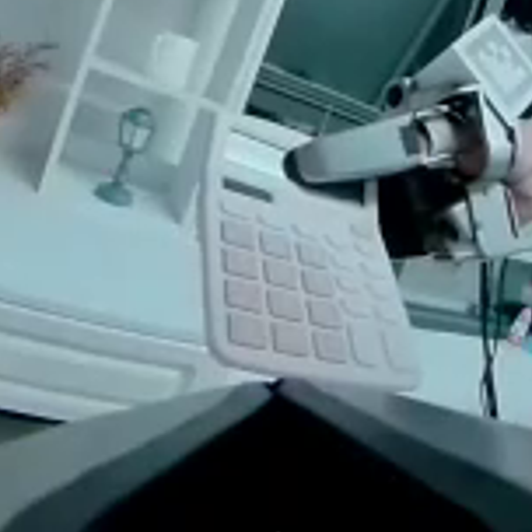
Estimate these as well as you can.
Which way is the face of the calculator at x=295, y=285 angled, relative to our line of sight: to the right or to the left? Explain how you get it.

Normal (right, down, forward): [0.49, -0.50, -0.72]
Result: Right

